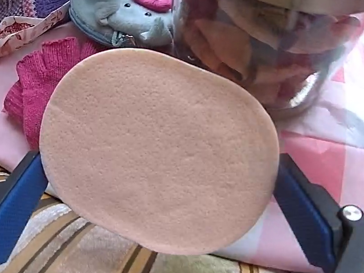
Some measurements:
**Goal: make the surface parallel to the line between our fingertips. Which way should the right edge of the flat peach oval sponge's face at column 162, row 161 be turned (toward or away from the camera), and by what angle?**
turn it 3° away from the camera

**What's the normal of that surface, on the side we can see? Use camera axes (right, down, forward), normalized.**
x=0.04, y=0.05, z=-1.00

